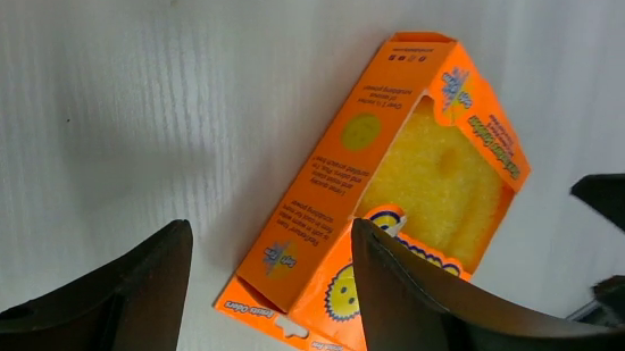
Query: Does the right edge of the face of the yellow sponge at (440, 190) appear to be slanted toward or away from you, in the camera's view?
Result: Away.
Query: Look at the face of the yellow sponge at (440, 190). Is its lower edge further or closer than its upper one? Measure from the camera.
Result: Further.
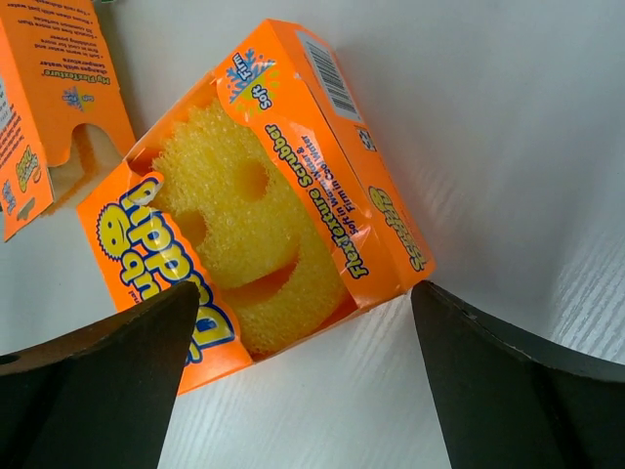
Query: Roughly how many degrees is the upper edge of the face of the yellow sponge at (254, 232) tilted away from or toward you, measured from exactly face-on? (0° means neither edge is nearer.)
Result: 7° toward.
